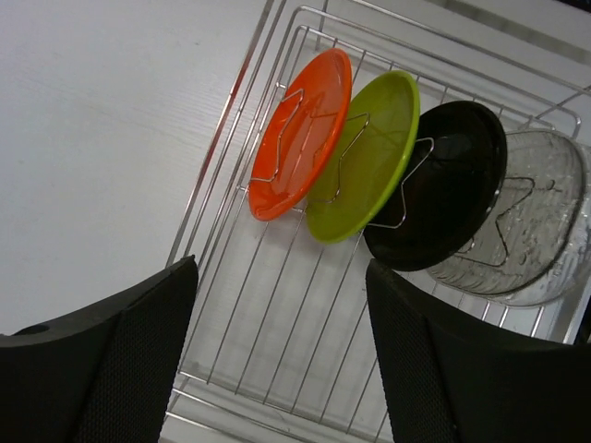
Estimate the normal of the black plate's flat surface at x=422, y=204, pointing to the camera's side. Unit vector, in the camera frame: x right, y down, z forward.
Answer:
(-0.80, -0.29, -0.52)
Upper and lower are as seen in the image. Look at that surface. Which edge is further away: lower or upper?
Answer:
The upper edge
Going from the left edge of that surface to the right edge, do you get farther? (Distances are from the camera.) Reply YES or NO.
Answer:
NO
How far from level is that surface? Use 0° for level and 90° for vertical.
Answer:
59°
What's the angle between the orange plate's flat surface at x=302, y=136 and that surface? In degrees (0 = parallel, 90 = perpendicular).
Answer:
3°
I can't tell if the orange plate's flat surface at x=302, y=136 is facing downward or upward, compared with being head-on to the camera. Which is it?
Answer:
Upward
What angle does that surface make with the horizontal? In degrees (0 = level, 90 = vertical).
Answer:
63°
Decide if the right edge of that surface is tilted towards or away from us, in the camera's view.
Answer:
Towards us
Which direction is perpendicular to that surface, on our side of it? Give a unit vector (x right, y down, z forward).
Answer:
(-0.82, -0.32, -0.47)
